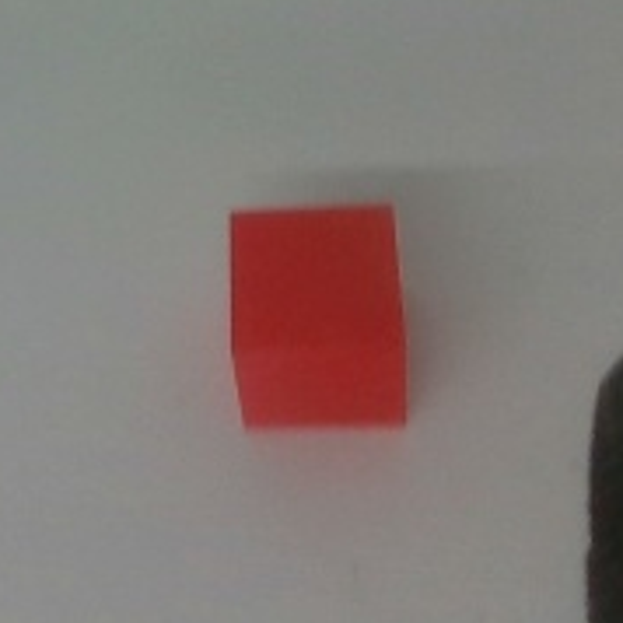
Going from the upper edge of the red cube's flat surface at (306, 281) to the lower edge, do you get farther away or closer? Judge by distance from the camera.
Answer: closer
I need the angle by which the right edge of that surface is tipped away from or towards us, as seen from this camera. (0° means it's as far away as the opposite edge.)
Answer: towards us by 6 degrees
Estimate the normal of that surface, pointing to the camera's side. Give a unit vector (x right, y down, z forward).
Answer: x=-0.08, y=-0.51, z=-0.86
